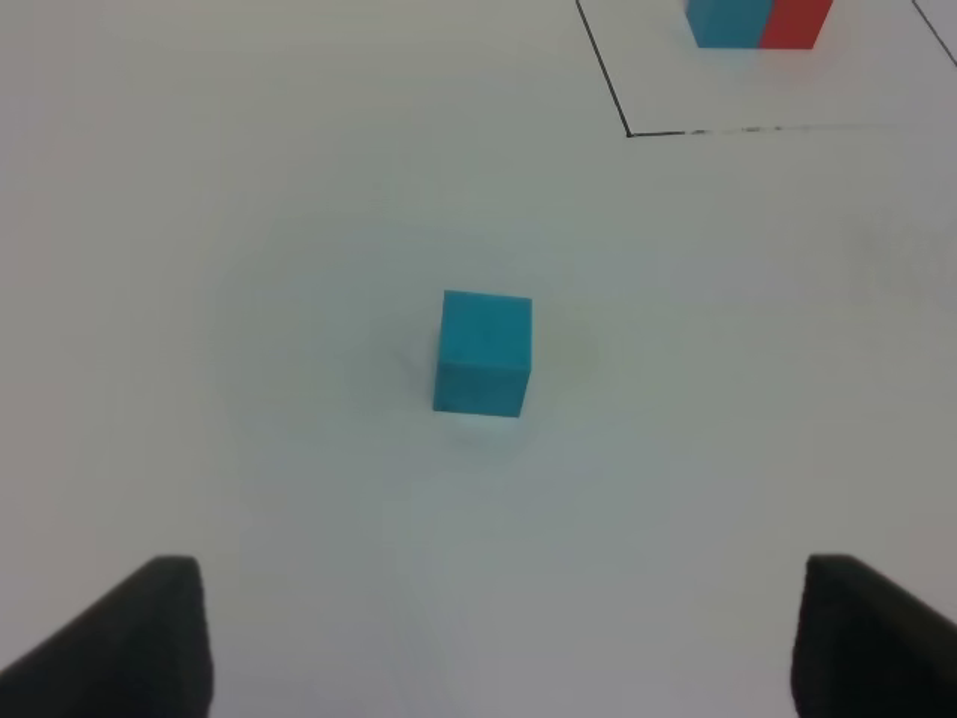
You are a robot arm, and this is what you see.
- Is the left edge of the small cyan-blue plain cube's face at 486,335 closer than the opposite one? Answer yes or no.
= Yes.
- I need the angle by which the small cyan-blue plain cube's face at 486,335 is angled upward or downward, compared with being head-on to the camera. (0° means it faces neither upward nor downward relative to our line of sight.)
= Up by 35°.
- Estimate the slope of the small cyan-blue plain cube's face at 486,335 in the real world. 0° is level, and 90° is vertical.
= 2°.
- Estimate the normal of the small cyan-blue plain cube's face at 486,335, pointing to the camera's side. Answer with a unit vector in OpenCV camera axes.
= [0.12, -0.54, -0.83]
